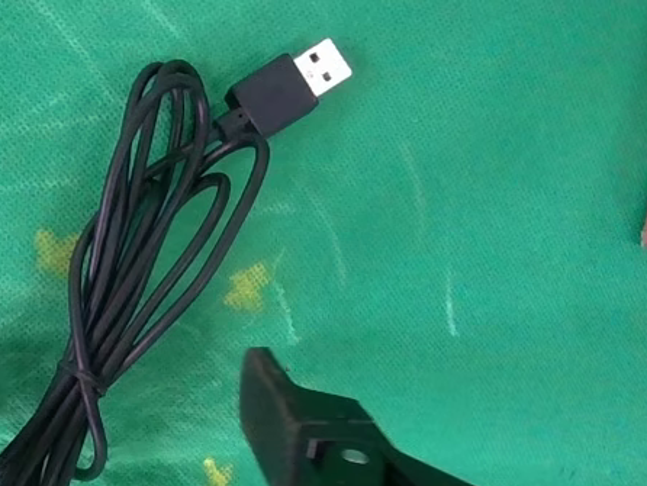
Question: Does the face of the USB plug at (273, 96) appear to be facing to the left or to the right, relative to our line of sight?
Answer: to the right

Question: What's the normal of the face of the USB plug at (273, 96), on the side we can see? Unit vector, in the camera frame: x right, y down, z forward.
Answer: (0.46, 0.09, -0.88)

